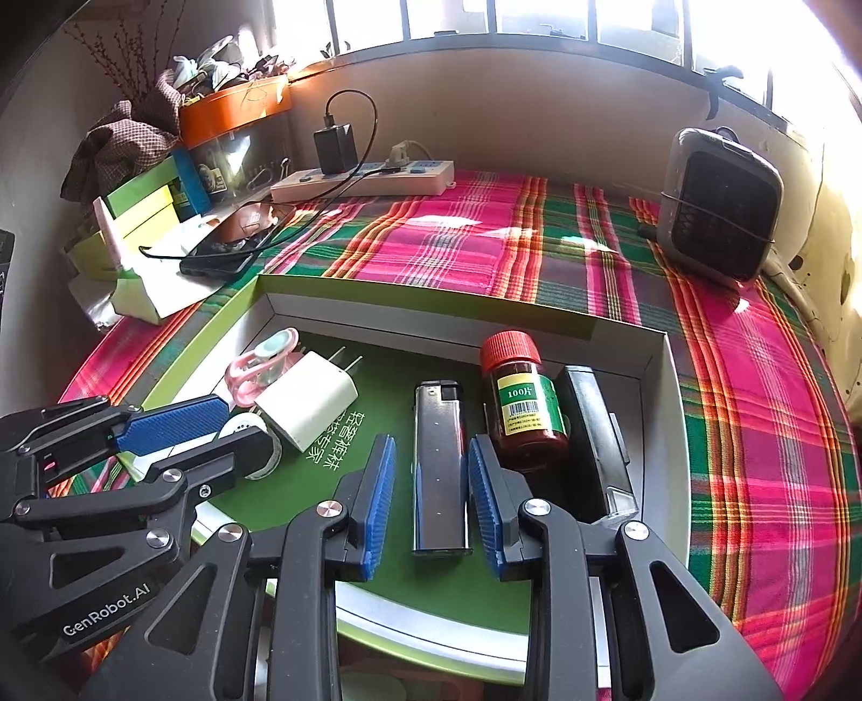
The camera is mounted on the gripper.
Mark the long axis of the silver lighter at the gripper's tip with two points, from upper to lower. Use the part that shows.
column 438, row 380 and column 442, row 556
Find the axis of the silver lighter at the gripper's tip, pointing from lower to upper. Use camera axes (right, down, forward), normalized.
(-0.01, -0.71, 0.70)
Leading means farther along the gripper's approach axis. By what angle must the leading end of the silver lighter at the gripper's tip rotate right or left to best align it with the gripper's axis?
0 degrees
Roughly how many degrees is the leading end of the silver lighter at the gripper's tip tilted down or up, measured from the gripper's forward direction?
33 degrees up
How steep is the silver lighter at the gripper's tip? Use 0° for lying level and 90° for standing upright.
1 degree
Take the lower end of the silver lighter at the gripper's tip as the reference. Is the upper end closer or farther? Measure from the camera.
farther
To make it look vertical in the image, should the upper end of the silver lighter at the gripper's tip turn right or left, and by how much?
turn it 2 degrees right
